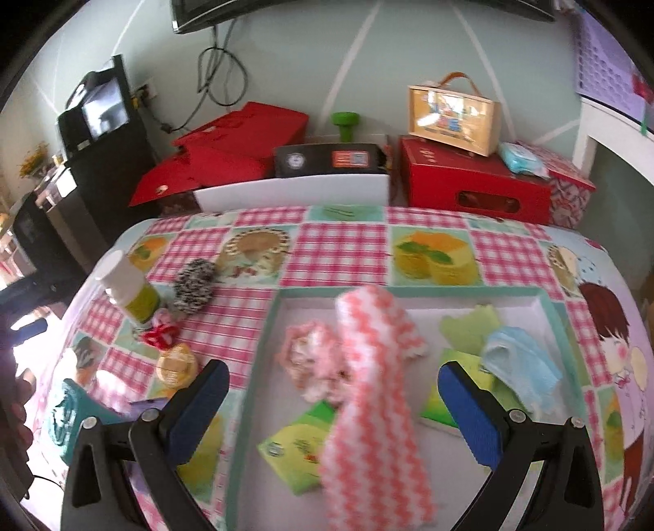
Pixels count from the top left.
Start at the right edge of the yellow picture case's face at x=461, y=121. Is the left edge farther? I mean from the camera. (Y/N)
Y
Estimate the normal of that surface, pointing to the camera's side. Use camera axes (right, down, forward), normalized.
(-0.73, 0.52, -0.44)
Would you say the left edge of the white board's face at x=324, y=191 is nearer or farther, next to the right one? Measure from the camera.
farther
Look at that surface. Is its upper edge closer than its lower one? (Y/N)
Y
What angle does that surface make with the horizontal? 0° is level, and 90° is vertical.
75°
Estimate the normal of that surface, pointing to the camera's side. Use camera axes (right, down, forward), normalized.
(-0.19, 0.50, -0.84)
